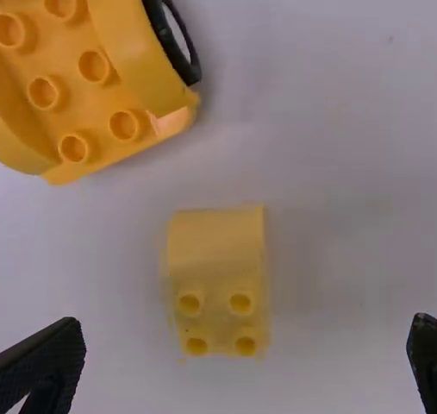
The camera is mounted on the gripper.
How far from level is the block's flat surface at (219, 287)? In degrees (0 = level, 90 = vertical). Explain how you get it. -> Normal (right, down, forward): x=-0.05, y=0.23, z=-0.97
Up: x=-0.14, y=0.32, z=-0.94
Result: 8 deg.
